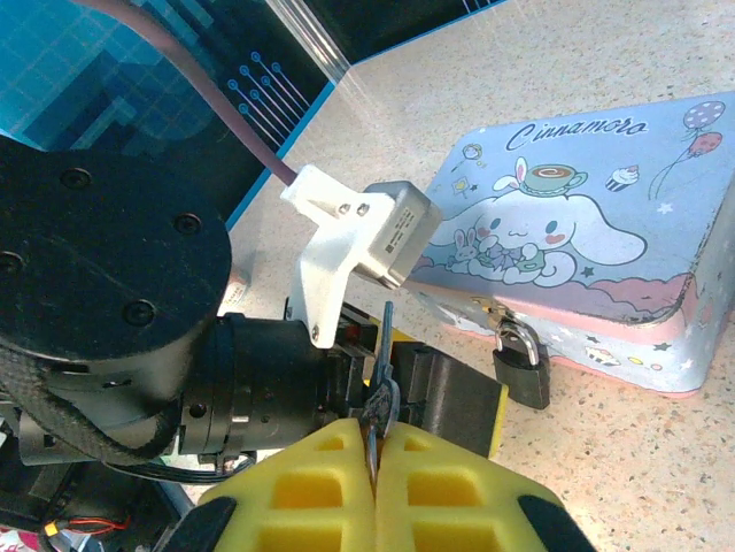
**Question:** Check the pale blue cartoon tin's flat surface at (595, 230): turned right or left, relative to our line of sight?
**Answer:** left

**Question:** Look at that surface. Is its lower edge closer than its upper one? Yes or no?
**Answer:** yes

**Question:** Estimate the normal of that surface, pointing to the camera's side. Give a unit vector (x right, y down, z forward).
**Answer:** (-0.61, -0.55, -0.57)

